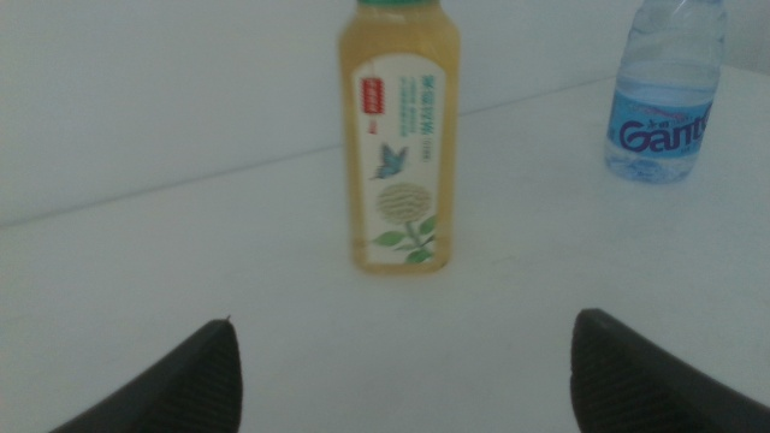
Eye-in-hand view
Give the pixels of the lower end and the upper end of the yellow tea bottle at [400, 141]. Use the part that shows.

[402, 272] and [399, 0]

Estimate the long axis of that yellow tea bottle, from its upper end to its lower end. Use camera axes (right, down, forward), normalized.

(0.02, 0.89, 0.45)

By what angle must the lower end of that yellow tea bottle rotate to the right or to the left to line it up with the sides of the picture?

Turn it 1 deg left

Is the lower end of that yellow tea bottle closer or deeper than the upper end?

Deeper

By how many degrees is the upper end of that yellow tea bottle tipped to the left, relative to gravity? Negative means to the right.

-1

